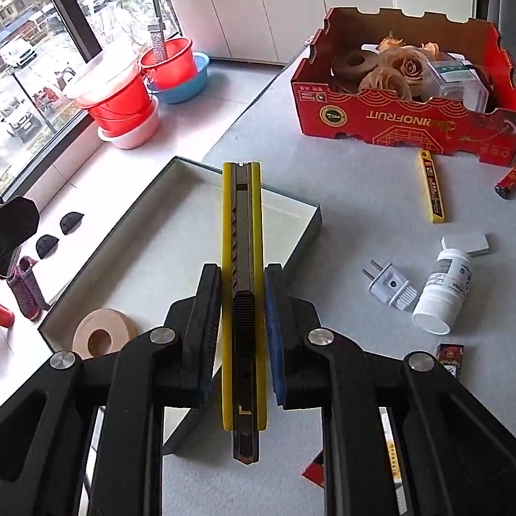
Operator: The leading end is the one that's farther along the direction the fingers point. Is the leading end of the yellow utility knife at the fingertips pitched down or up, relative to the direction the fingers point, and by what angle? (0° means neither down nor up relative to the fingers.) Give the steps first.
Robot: Ends: upper [241, 161]; lower [245, 463]
Axis, lower to upper (right, down, forward): [-0.03, -0.98, 0.20]
Fingers: [-0.04, -0.45, 0.89]
Result: 51° up
